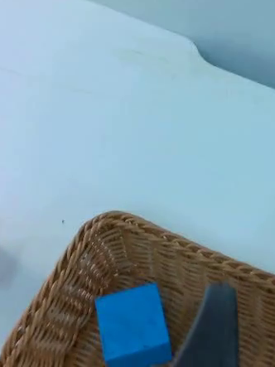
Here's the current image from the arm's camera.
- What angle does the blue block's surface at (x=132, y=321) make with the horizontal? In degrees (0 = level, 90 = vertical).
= 2°.
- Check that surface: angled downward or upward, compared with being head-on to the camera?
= Upward.
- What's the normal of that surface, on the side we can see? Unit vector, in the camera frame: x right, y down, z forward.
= (-0.10, -0.54, -0.83)
